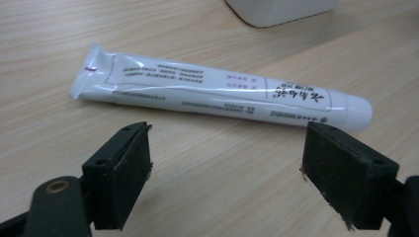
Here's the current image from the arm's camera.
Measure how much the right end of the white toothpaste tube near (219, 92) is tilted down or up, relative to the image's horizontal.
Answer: 8° down
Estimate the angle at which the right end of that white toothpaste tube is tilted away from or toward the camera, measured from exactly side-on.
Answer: 6° away from the camera
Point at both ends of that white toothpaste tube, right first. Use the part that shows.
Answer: (371, 114) and (71, 71)
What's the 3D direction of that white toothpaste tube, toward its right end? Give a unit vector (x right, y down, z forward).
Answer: (0.99, 0.14, 0.04)
